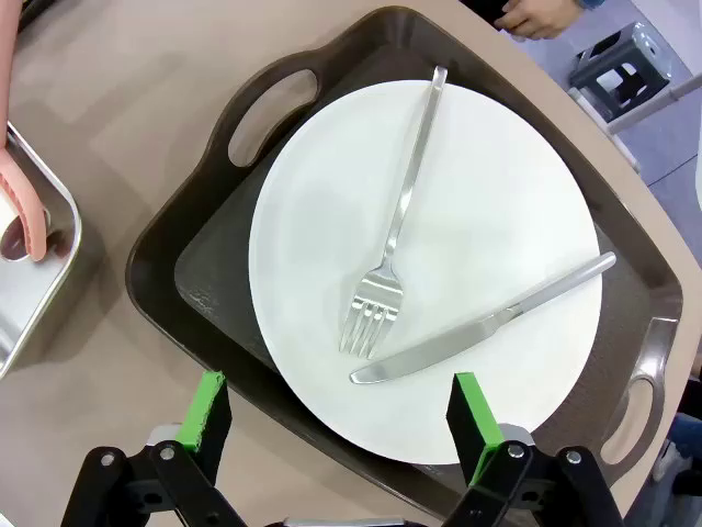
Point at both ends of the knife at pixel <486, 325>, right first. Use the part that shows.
<614, 255> and <353, 387>
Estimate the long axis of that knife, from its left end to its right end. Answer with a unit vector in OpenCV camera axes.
(0.92, -0.36, 0.18)
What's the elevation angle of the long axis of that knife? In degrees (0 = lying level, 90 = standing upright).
4°
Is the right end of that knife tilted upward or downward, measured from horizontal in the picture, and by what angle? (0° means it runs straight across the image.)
27° up
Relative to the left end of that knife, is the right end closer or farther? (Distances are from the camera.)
Farther
